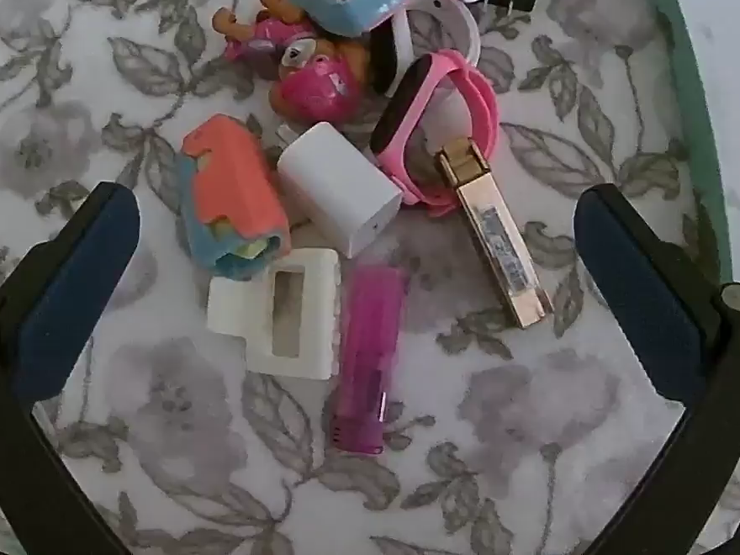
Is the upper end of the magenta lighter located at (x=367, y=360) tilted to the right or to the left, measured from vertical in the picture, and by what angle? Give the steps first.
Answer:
Ends: upper (x=381, y=264); lower (x=351, y=454)
Result: to the right by 9°
